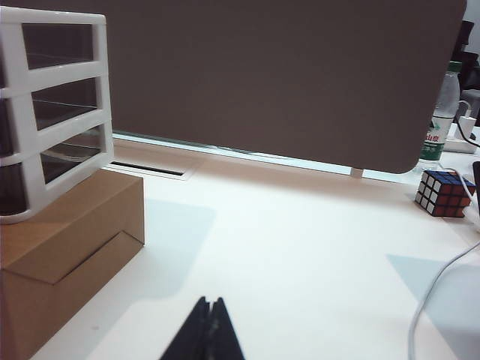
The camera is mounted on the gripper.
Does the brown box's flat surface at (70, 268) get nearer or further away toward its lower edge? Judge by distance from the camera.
further away
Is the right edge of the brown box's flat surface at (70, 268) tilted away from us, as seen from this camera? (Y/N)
Y
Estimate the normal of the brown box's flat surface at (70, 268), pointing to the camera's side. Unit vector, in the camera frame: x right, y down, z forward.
[0.95, 0.19, -0.24]
